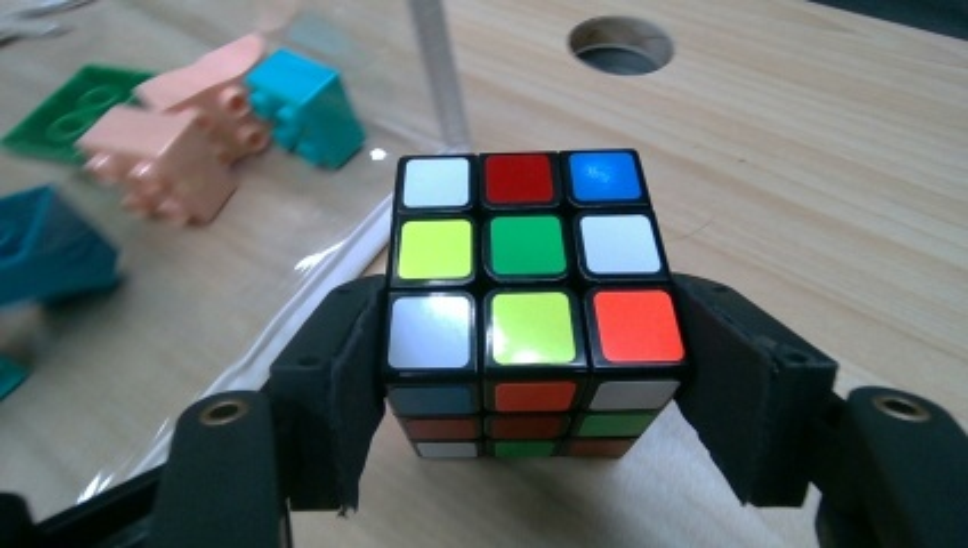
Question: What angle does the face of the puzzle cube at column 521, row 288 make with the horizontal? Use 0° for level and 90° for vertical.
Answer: 2°

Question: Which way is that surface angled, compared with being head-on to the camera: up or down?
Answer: up

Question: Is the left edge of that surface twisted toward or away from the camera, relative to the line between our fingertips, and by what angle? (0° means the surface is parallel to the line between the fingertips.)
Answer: 1° away from the camera

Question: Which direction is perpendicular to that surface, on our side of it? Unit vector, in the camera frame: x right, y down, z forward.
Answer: x=-0.01, y=-0.53, z=-0.85

